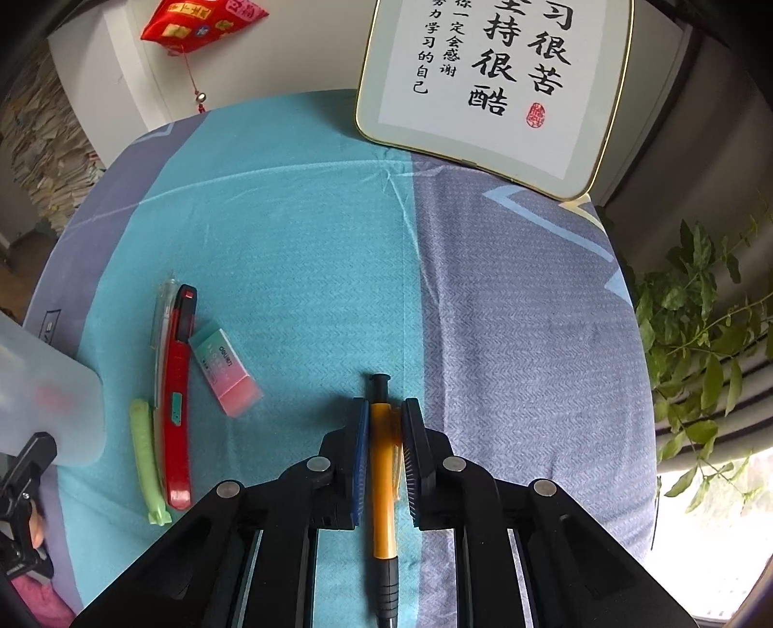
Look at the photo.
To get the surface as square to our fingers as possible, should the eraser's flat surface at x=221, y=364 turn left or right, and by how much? 0°
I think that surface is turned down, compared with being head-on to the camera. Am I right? no
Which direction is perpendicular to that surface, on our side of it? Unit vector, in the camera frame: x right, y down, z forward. (0.01, -0.45, -0.90)
